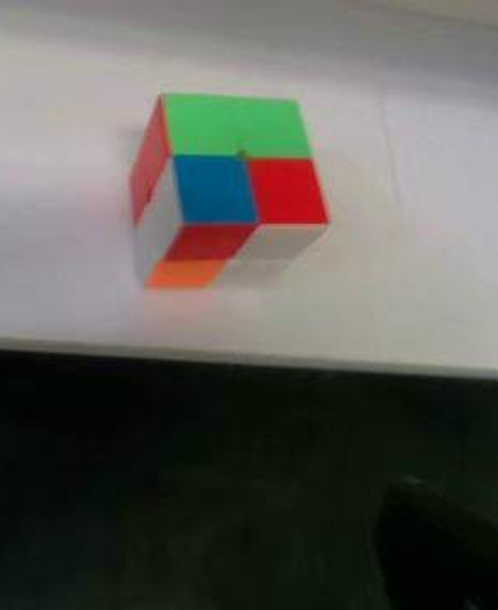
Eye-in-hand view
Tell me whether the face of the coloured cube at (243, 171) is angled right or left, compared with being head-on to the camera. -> right
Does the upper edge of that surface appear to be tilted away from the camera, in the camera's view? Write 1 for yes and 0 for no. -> 1
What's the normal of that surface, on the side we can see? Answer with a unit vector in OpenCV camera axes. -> x=0.40, y=-0.36, z=-0.85
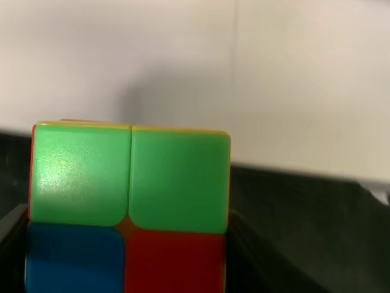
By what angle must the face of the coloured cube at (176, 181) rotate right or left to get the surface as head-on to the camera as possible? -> turn it 8 degrees left
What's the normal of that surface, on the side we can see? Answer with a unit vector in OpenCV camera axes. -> x=0.19, y=0.03, z=-0.98
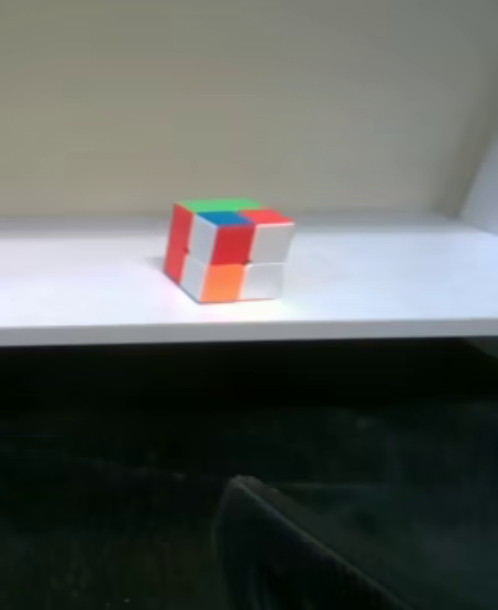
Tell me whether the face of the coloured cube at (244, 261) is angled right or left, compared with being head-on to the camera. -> right
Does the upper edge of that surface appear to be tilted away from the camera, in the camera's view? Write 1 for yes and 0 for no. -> 0
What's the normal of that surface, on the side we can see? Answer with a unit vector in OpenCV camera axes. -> x=0.53, y=0.50, z=-0.69
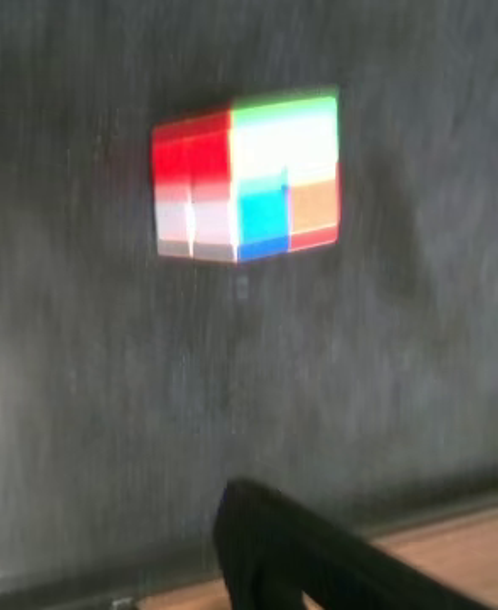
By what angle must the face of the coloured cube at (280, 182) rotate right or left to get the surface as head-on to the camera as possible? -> turn it 42 degrees left
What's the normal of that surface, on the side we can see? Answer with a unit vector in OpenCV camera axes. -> x=0.64, y=0.17, z=-0.75
